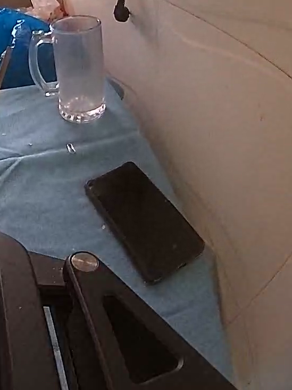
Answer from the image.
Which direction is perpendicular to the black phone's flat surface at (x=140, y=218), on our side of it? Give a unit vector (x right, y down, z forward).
[0.12, -0.66, -0.74]
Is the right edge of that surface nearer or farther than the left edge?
farther
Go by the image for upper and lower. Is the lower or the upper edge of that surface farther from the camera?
the upper edge
